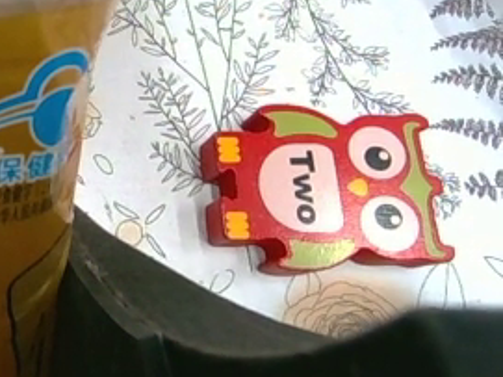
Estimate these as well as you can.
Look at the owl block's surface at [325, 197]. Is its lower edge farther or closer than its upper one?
closer
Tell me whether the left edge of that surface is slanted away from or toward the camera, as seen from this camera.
toward
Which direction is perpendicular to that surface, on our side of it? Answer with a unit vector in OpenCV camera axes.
x=0.32, y=-0.21, z=-0.92
